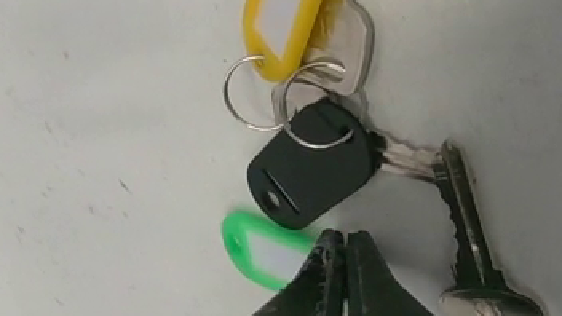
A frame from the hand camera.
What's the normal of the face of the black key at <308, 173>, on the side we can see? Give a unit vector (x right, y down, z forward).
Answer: (-0.67, 0.42, -0.61)
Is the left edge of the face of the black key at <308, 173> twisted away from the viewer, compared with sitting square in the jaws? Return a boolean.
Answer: true
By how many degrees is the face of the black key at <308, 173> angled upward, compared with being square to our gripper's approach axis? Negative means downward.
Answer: 17
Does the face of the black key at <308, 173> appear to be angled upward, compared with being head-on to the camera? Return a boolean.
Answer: false
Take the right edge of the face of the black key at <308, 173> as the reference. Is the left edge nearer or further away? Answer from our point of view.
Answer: further away
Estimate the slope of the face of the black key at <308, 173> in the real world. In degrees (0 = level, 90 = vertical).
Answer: 4 deg
